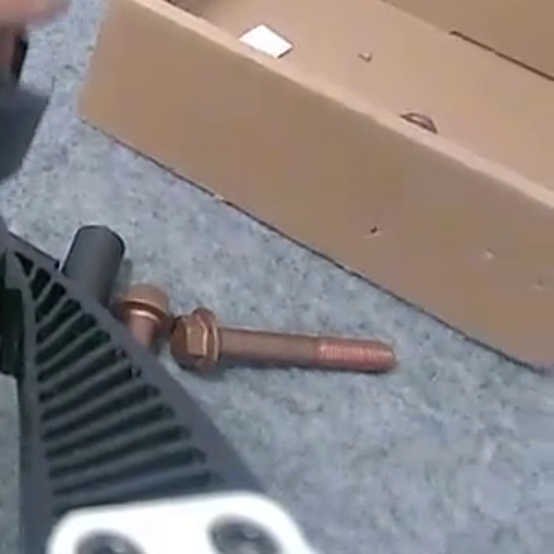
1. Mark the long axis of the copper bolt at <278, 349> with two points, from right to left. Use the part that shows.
<395, 359> and <170, 339>
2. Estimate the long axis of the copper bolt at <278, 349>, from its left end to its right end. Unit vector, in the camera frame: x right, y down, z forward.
[0.84, 0.07, 0.54]
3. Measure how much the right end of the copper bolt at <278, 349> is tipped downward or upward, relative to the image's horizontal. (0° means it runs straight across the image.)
down by 5 deg
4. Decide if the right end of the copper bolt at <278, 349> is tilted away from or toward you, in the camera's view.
away
